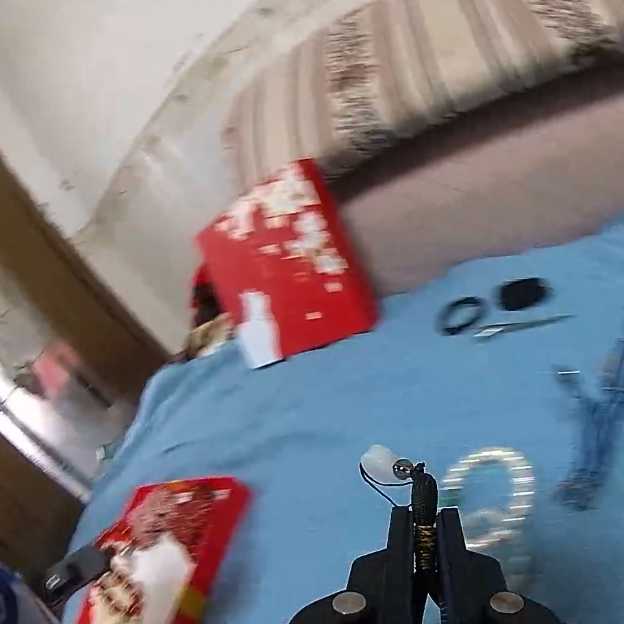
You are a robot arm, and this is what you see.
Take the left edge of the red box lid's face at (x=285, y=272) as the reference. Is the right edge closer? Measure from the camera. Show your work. Normal (right, down, forward): (-0.56, 0.32, -0.77)
Result: Yes.
